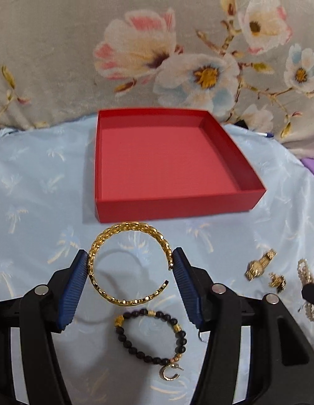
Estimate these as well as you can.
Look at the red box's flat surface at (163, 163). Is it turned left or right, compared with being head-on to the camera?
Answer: Right
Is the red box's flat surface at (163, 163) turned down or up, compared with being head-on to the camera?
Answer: Up
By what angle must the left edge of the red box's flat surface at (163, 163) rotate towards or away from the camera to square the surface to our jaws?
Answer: 0°
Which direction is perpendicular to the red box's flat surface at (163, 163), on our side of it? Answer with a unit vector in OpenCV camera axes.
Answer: [0.13, -0.60, -0.79]
